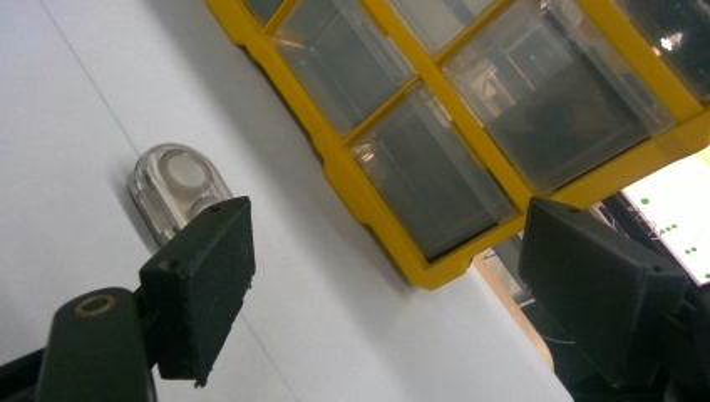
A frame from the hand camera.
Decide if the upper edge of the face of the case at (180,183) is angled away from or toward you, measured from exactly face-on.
Away.
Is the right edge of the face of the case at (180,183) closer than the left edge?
No.
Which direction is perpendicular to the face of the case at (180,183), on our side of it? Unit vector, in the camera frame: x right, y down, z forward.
[0.69, -0.50, -0.52]
